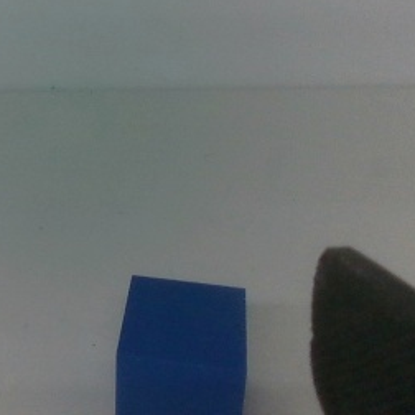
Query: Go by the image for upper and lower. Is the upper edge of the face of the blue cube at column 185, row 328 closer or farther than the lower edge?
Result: farther
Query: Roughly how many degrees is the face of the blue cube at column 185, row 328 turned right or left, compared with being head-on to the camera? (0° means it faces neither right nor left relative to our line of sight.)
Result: right by 7 degrees
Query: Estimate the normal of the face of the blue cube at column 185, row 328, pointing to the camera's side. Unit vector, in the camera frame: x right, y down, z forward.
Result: (0.09, -0.83, -0.55)
